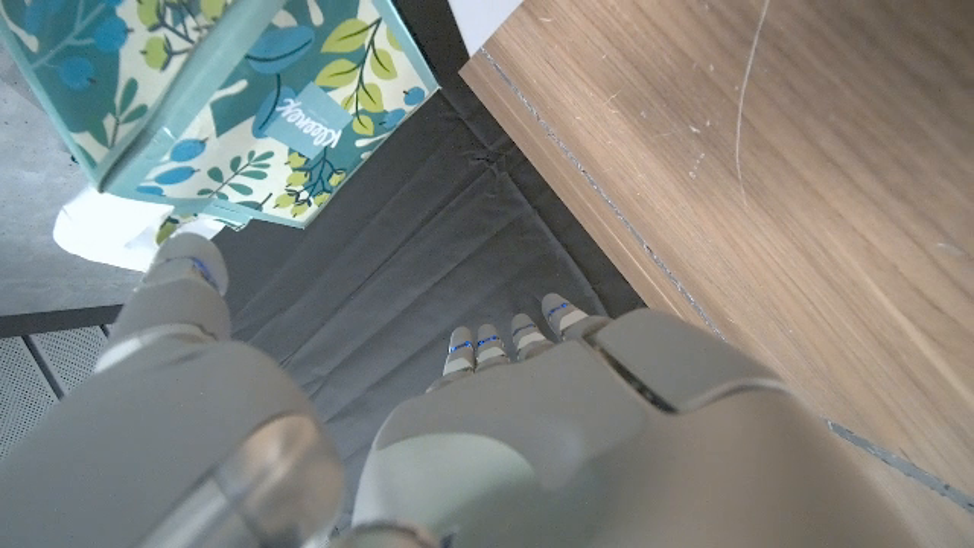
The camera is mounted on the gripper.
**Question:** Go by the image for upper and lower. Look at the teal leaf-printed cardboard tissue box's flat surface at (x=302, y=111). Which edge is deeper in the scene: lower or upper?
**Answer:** lower

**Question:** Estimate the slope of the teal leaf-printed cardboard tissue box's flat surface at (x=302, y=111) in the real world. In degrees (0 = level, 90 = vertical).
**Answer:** 89 degrees

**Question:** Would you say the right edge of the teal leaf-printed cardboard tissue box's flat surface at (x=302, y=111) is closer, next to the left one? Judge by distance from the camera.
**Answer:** no

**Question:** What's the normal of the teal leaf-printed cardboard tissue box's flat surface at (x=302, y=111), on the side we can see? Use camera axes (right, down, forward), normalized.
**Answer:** x=0.62, y=0.77, z=-0.14

